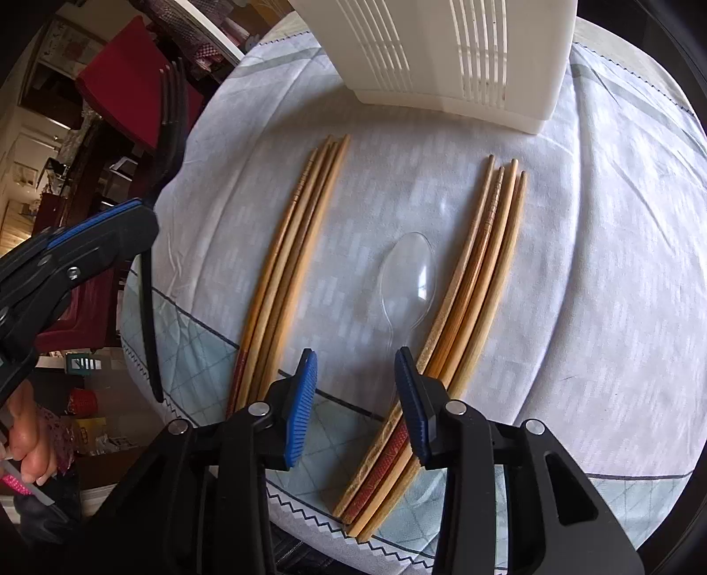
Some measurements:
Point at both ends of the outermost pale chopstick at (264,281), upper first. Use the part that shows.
(316,149) and (227,417)
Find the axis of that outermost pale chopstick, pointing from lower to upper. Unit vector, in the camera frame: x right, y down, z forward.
x=0.32, y=-0.95, z=0.03
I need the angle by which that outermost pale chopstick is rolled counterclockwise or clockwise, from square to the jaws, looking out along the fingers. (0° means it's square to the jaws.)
Clockwise by 19 degrees
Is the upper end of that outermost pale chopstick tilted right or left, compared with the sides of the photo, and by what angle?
Right by 18 degrees
